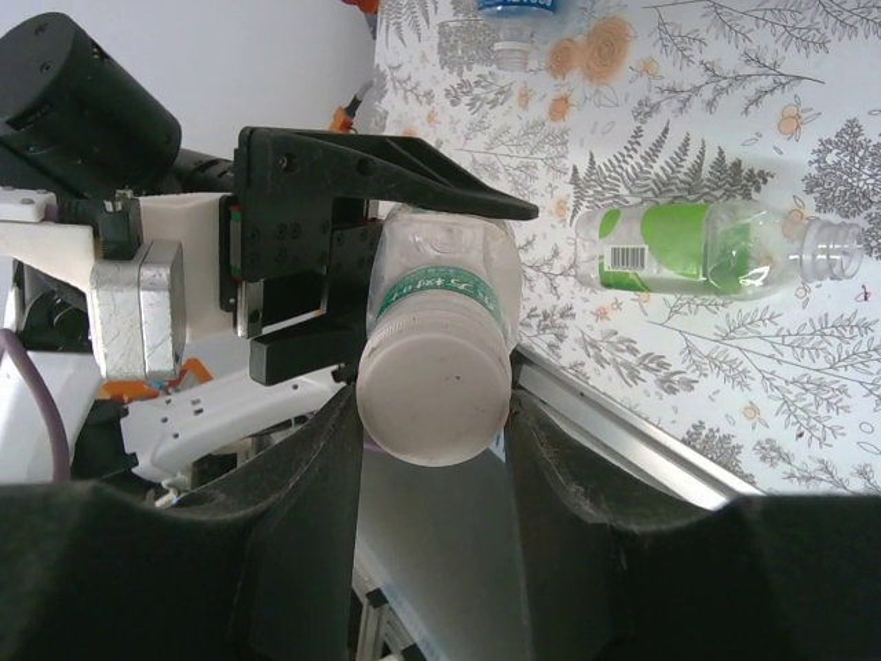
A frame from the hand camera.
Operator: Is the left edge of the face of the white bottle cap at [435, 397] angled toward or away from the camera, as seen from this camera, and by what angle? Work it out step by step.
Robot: Normal (right, down, forward): (-0.01, 0.32, -0.95)
Result: away from the camera by 1°
